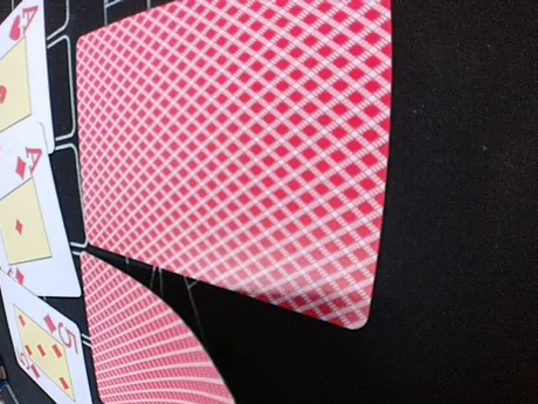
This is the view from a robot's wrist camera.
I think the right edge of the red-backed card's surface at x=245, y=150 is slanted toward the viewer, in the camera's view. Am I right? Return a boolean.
True
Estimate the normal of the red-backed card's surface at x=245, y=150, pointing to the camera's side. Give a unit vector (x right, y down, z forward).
x=-0.55, y=0.14, z=-0.83
